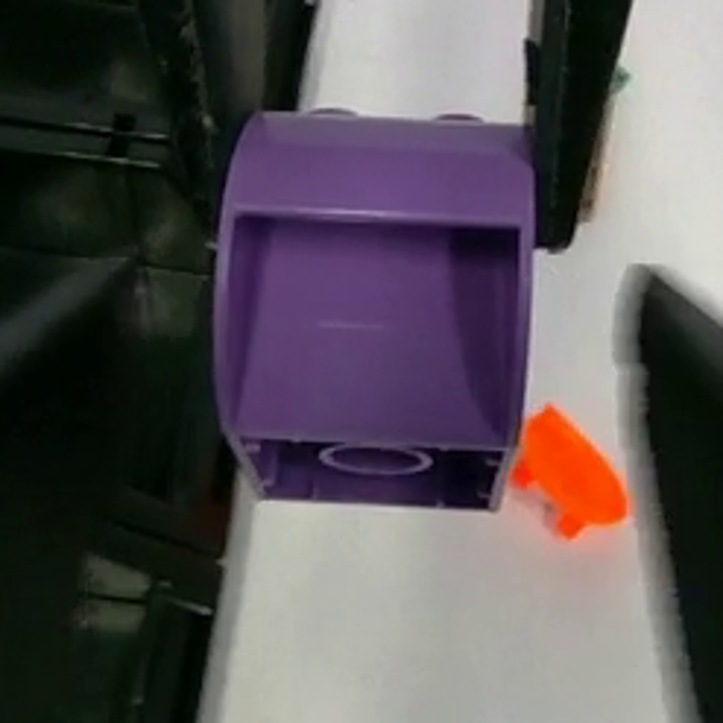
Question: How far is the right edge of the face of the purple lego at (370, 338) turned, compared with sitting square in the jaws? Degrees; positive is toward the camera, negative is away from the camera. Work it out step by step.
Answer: Normal (right, down, forward): x=-0.10, y=0.05, z=-0.99
Line between the fingertips: x=1.00, y=0.02, z=-0.06
Result: 2

